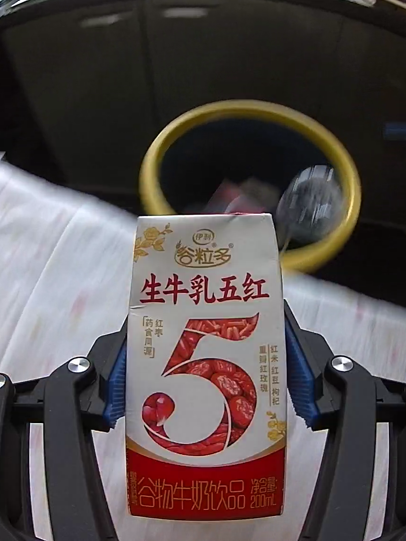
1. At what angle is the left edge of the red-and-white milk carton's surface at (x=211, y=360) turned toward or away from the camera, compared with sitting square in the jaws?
Away from the camera by 2 degrees
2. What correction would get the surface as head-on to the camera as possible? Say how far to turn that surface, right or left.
0 degrees
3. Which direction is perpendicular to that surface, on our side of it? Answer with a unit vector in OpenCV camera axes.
[-0.03, -0.34, -0.94]
